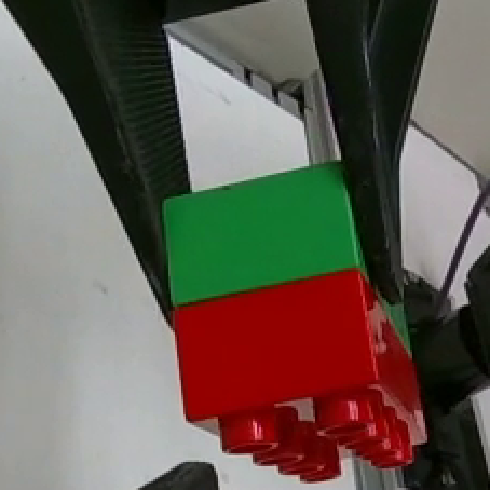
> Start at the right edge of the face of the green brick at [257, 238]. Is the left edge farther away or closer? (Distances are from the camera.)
farther away
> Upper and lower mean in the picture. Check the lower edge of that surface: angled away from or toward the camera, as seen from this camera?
toward the camera
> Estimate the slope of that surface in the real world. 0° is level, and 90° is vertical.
60 degrees
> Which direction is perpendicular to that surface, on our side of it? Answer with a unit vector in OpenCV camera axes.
[-0.32, -0.37, -0.87]
